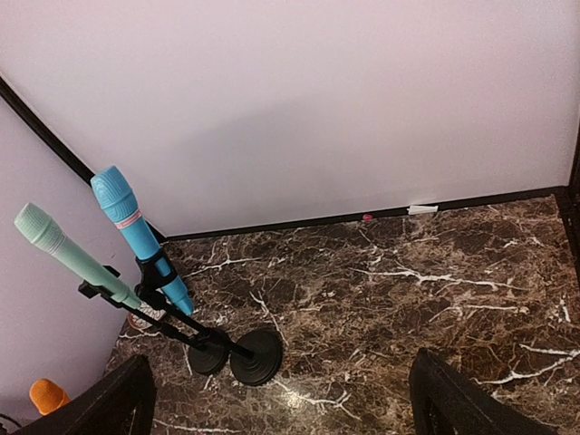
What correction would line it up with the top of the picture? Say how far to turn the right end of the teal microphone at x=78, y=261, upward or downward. turn it 38 degrees upward
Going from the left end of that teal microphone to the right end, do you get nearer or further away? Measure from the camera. further away
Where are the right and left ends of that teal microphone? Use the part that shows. x=140, y=305 and x=20, y=211
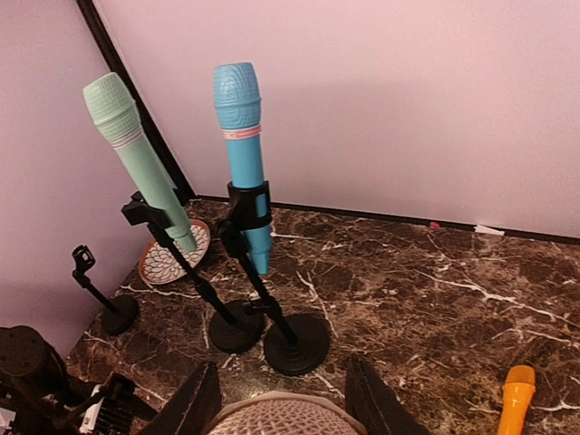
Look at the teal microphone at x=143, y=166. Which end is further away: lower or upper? the lower end
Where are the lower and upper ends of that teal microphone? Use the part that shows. x=195, y=249 and x=96, y=80
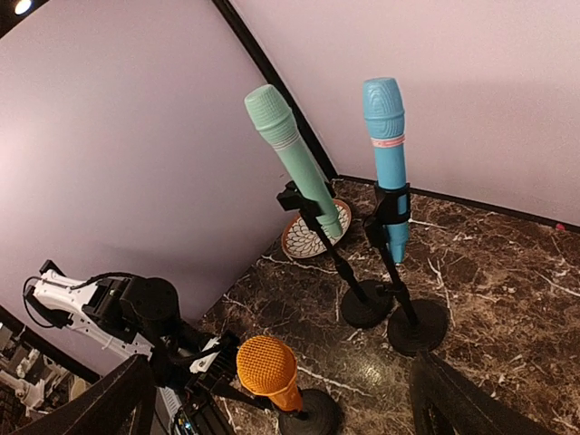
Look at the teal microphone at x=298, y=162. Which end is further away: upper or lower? the lower end
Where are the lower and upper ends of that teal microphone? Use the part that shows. x=341, y=235 and x=253, y=90
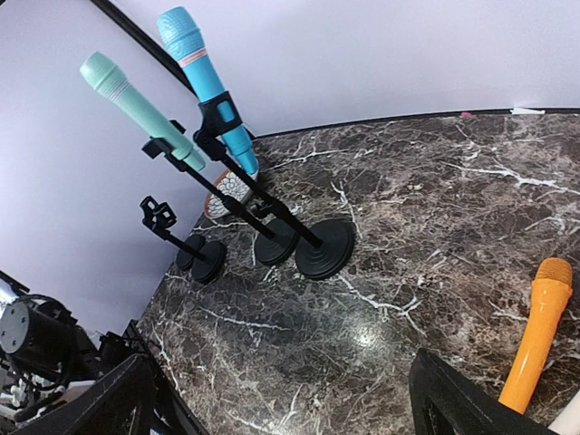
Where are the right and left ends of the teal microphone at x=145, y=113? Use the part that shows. x=203, y=167 and x=87, y=59
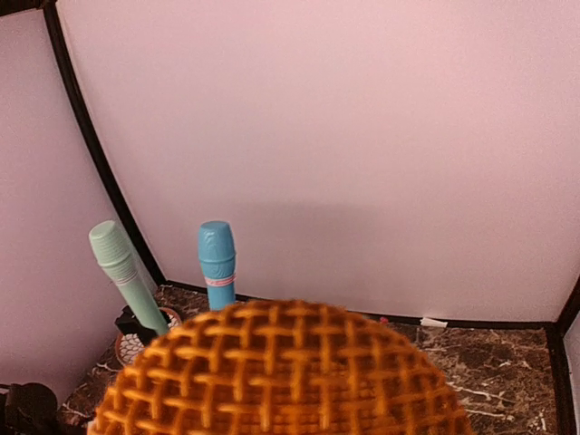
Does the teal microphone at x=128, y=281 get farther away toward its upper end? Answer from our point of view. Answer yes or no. no
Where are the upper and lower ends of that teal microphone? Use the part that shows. x=99, y=224 and x=160, y=335
